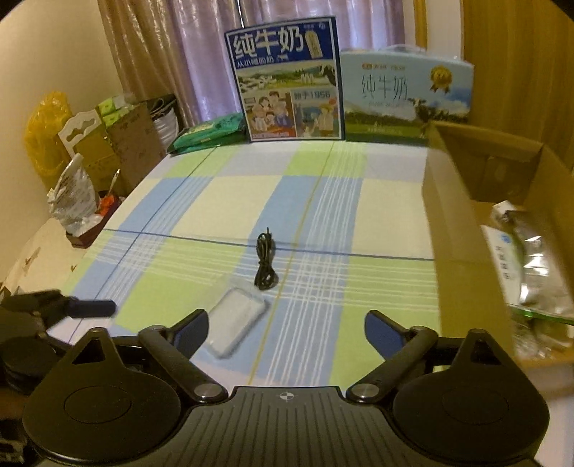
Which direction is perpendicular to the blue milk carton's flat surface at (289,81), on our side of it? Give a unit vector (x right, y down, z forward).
[-0.22, 0.70, -0.68]
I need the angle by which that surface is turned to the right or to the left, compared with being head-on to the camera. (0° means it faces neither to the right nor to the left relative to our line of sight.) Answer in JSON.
{"direction": "left", "degrees": 13}
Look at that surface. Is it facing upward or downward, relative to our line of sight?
Down.
